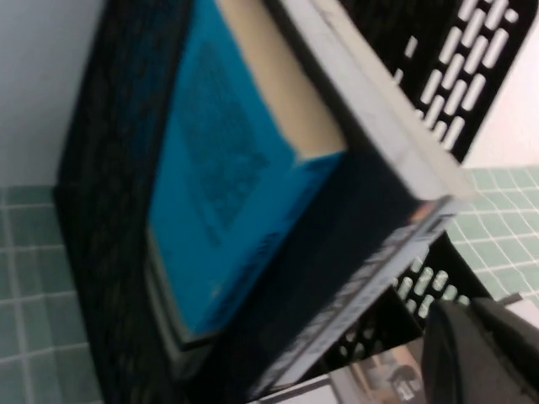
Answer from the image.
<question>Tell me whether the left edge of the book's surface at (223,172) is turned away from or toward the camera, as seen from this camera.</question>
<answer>away from the camera</answer>
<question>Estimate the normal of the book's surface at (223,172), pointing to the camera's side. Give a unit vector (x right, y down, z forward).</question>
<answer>[-0.83, 0.02, -0.55]</answer>
